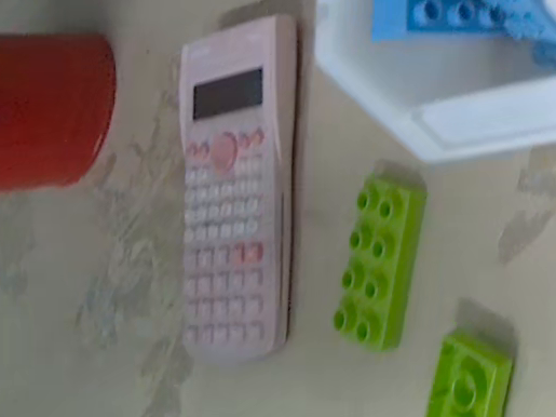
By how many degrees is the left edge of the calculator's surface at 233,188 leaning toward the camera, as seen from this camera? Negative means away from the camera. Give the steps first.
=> Normal (right, down, forward): [-0.83, 0.11, -0.54]
Result: -59
